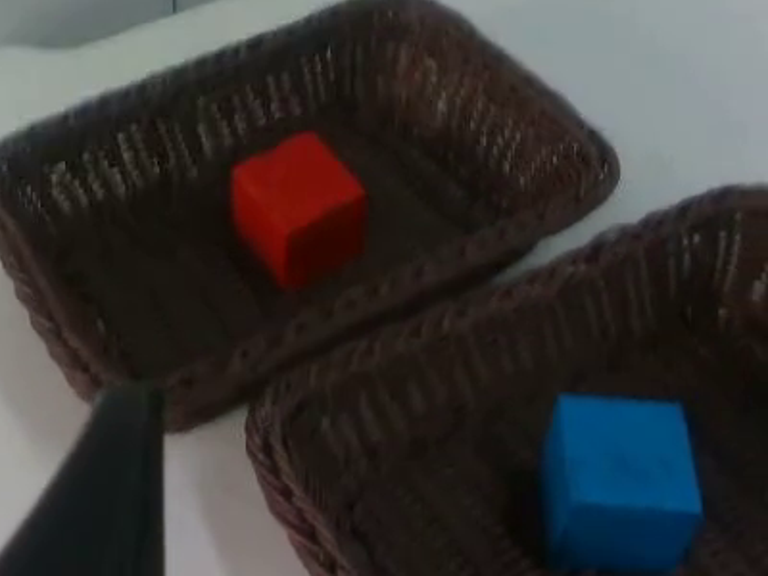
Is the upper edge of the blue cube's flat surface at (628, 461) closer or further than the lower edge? Further.
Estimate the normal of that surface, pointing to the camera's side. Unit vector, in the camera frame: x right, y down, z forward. [0.07, -0.63, -0.78]
